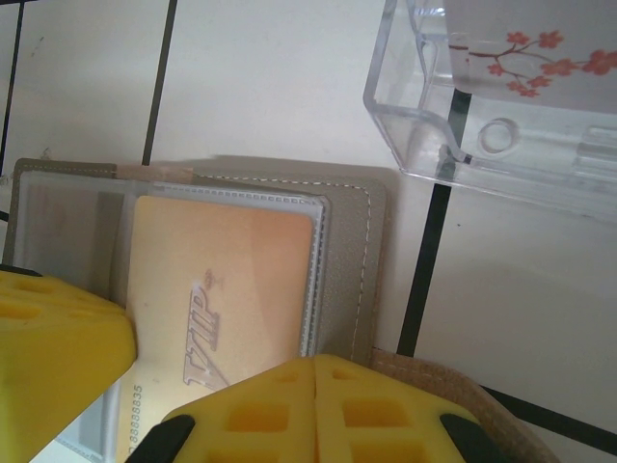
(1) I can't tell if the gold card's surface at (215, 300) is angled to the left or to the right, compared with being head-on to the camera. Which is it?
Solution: Left.
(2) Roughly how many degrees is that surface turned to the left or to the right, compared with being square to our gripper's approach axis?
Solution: Left by 26 degrees.
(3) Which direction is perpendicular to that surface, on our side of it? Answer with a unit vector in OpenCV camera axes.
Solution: x=-0.41, y=-0.03, z=-0.91
